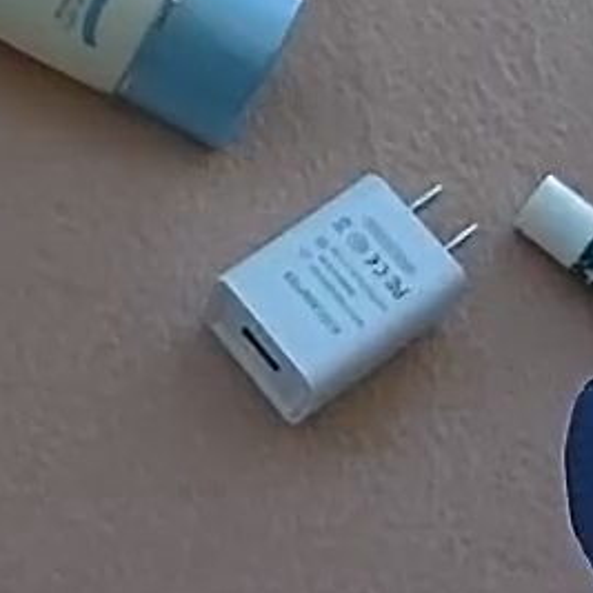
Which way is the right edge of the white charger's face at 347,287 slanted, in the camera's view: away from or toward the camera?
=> Away from the camera
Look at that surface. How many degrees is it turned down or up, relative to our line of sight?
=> 26 degrees up
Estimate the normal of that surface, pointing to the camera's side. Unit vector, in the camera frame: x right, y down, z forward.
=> [0.21, -0.42, -0.88]
